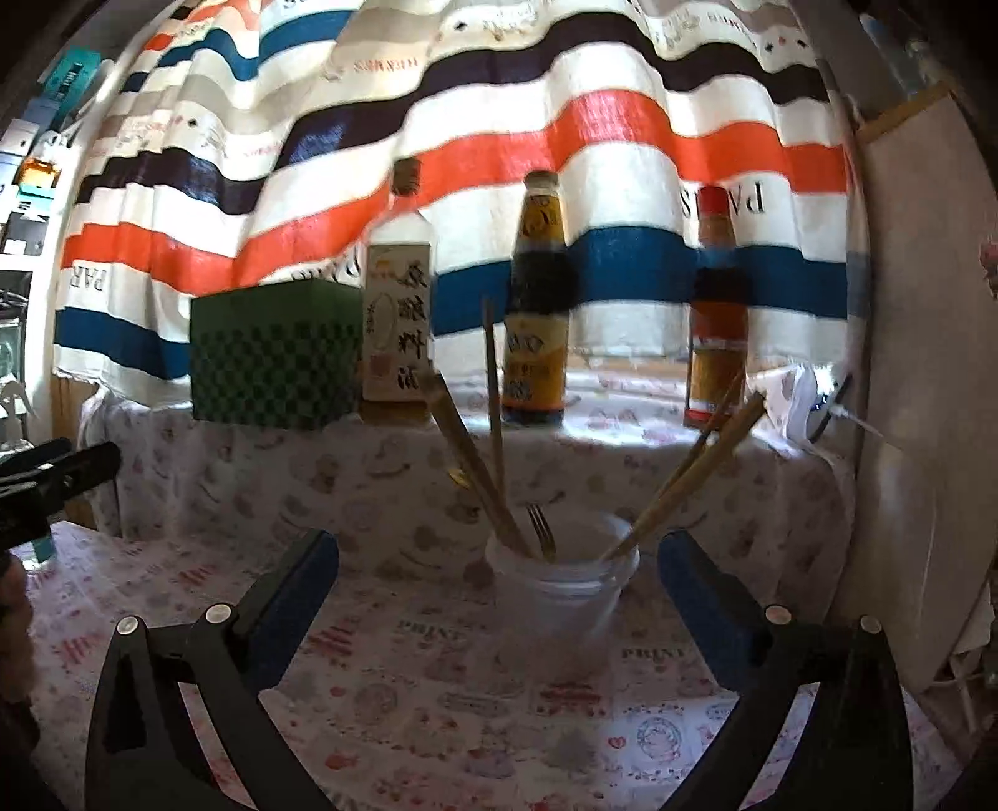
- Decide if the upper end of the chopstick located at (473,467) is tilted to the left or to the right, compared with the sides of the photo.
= left
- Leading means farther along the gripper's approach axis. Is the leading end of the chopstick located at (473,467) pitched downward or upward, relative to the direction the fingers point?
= down
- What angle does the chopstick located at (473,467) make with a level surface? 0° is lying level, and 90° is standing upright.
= 53°
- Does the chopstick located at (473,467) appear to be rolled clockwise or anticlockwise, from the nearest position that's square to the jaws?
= anticlockwise
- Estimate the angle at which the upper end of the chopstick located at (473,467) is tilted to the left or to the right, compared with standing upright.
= left by 24°
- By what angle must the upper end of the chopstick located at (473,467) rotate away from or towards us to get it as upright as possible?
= turn it away from us by 31°
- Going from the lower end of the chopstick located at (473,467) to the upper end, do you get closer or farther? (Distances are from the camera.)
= closer
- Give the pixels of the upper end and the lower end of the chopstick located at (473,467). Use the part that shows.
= (423,372) and (525,561)
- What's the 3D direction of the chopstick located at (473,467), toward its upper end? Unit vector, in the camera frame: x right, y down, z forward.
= [-0.30, -0.75, -0.58]
